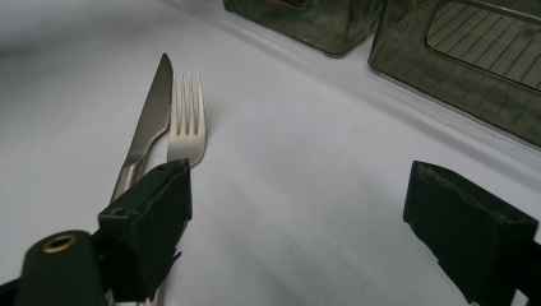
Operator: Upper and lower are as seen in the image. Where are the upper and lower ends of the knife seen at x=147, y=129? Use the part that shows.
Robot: x=174, y=58 and x=120, y=203
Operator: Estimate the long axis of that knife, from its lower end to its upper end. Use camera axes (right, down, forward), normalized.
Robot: x=-0.01, y=-0.78, z=0.63
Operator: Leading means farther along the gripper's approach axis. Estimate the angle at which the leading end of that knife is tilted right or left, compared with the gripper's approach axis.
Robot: 1 degree left
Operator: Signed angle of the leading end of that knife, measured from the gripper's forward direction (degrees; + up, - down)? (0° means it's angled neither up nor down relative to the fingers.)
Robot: 33
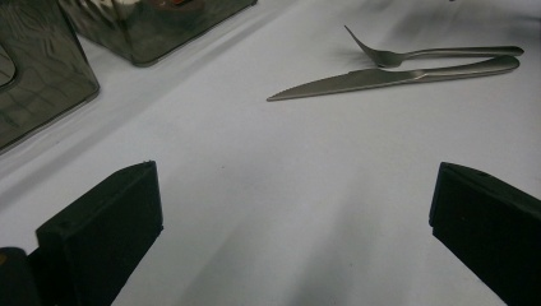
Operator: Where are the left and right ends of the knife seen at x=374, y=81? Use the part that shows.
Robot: x=266, y=93 and x=518, y=63
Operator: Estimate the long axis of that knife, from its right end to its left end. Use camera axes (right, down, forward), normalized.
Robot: x=-0.97, y=0.16, z=-0.19
